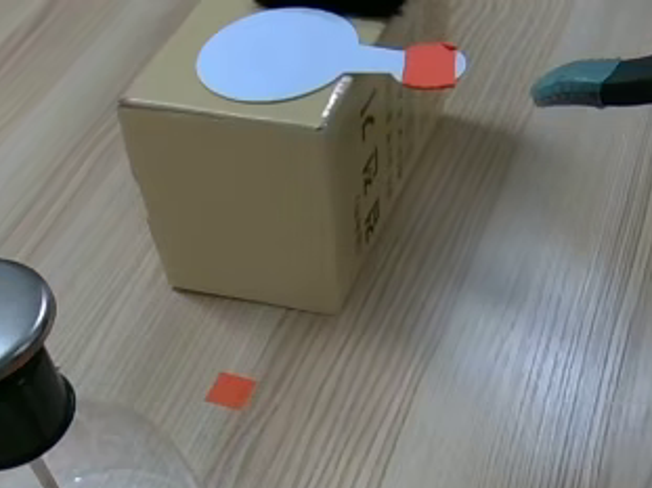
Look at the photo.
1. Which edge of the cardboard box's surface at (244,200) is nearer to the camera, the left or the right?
The right edge.
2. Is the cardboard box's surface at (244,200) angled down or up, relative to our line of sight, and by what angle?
Down by 40°.
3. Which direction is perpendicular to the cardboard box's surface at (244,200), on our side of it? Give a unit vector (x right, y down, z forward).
x=-0.33, y=0.62, z=-0.71
